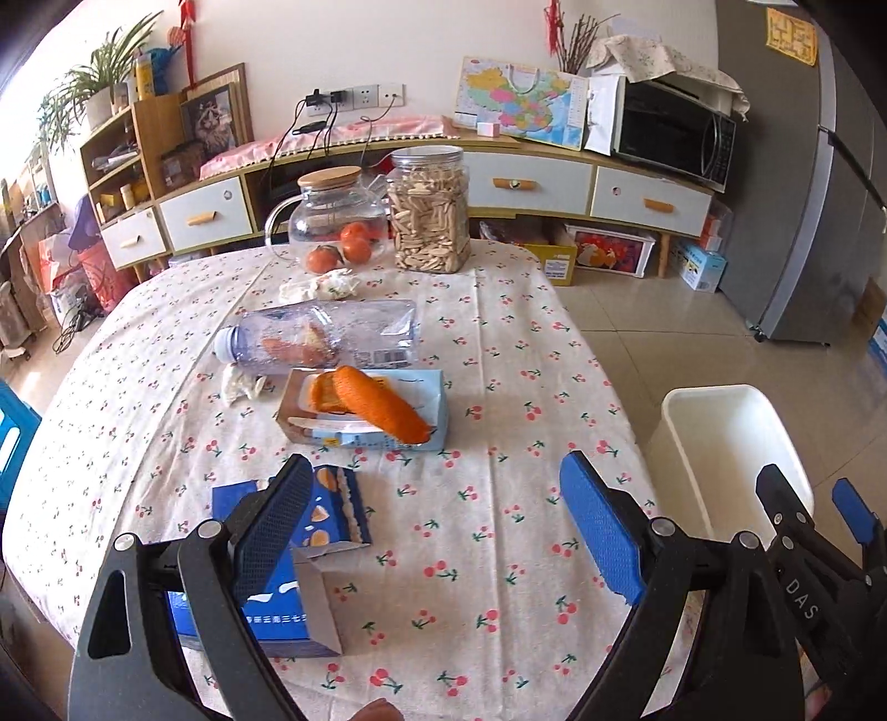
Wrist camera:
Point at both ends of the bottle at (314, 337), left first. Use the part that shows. (213, 349) and (417, 327)
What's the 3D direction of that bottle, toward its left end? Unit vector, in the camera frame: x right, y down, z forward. [-0.99, 0.08, -0.09]
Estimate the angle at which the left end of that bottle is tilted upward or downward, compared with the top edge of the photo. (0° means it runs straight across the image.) down by 6 degrees
